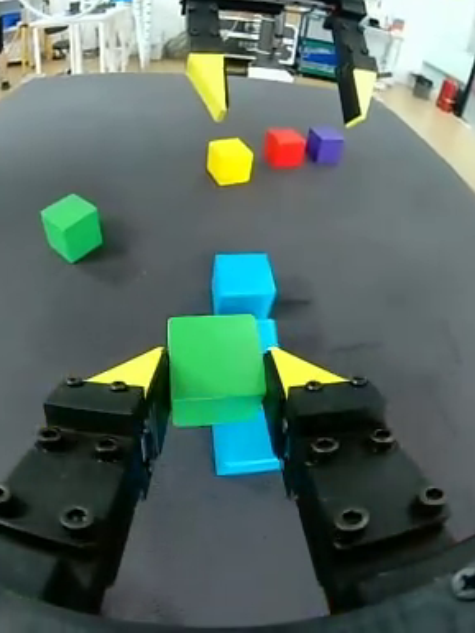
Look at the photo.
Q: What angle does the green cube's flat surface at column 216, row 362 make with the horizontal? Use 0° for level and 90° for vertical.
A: 3 degrees
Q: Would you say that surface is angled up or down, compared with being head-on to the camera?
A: Up
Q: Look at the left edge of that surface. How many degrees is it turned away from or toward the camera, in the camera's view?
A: Toward by 3 degrees
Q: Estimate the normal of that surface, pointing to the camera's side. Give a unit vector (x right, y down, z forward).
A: (0.10, -0.55, -0.83)
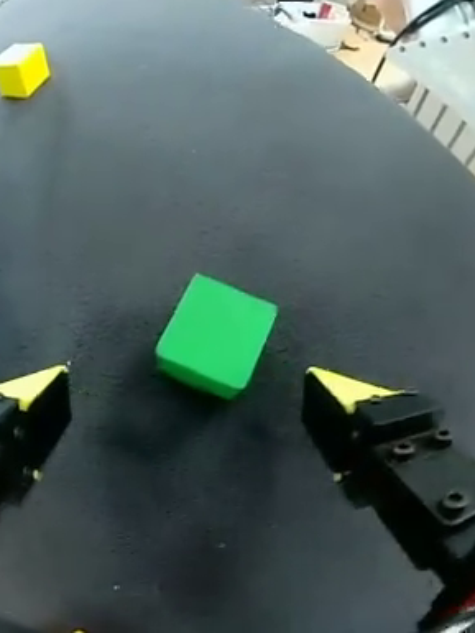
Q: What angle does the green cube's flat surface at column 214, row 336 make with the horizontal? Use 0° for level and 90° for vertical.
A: 1 degree
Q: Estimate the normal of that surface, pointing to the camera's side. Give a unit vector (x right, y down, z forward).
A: (0.13, -0.34, -0.93)
